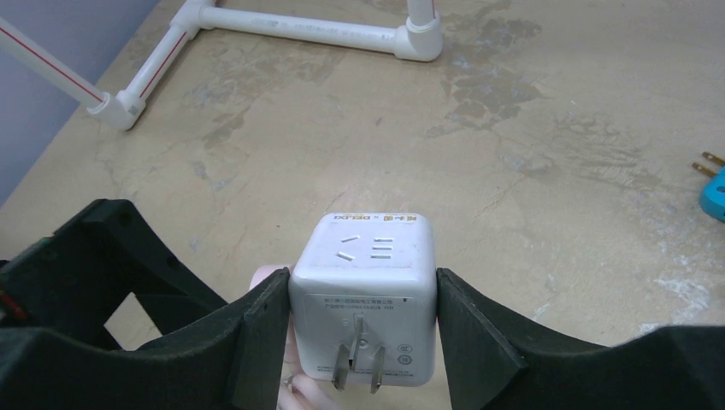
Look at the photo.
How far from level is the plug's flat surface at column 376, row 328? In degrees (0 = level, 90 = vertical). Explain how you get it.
Normal (right, down, forward): x=-0.13, y=0.33, z=-0.94
Up: x=-0.28, y=-0.41, z=-0.87
Result: 44°
